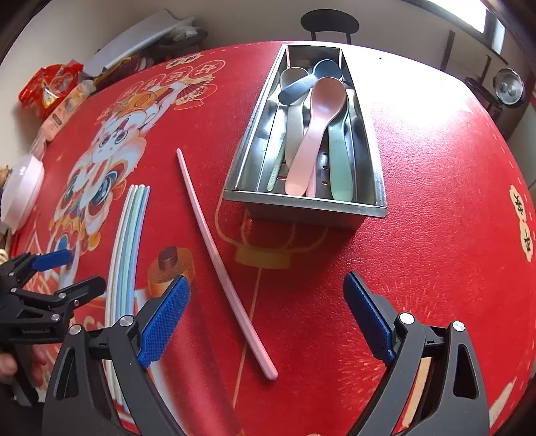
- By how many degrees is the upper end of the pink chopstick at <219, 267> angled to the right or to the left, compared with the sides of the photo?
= left by 23 degrees
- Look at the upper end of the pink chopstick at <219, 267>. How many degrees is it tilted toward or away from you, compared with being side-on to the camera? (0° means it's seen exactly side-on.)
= away by 29 degrees
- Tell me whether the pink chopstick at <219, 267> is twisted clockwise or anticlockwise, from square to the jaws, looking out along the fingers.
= anticlockwise
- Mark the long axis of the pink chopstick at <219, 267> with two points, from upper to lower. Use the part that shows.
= <178, 148> and <274, 379>
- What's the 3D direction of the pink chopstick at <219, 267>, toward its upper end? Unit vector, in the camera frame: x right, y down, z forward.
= (-0.45, -0.78, 0.44)
